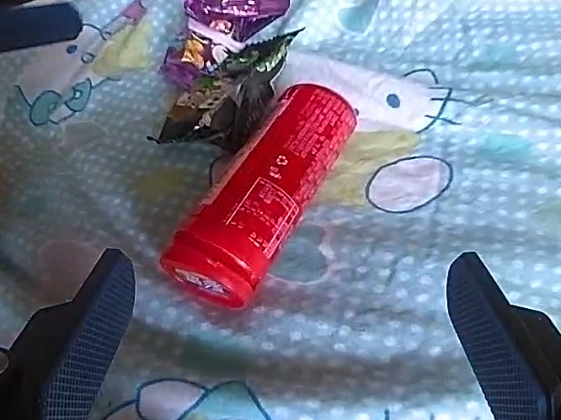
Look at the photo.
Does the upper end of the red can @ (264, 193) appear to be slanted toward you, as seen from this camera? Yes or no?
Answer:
No
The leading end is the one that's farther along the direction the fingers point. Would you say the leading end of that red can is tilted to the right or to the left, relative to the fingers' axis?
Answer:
To the right
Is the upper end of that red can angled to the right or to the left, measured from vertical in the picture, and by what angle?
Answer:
To the right by 32 degrees
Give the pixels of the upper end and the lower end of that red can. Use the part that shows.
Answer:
(330, 89) and (199, 297)
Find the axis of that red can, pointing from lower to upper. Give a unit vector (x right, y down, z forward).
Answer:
x=0.46, y=-0.77, z=0.44
